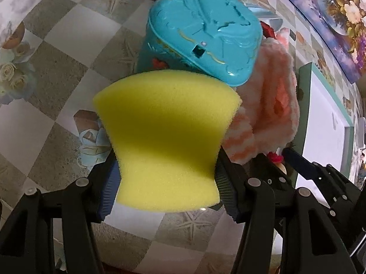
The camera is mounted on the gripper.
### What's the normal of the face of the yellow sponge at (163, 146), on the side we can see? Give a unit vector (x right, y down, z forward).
(0.08, 0.46, -0.88)

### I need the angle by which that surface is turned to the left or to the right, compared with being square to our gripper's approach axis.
Left by 1°

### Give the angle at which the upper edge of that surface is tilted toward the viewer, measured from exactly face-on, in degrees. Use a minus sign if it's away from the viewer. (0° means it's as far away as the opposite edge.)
31

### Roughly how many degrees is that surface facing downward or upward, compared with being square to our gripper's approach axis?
Down by 1°

